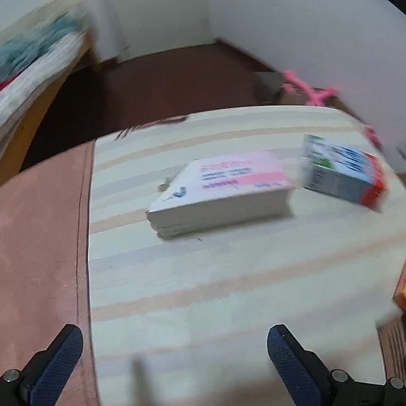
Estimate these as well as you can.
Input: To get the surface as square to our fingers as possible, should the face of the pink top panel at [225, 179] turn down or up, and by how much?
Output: Turn it 38 deg down.
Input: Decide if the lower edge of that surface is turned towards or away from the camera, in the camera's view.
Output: Towards.
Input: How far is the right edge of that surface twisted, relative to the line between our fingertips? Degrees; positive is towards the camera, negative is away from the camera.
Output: 10
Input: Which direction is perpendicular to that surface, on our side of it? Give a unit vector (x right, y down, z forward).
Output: [-0.06, -0.59, -0.80]
